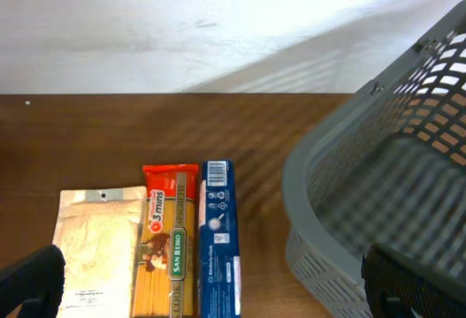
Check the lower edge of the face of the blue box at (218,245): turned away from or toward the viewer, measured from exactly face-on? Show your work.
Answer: Normal (right, down, forward): [0.02, -0.50, -0.86]
Result: Toward the viewer
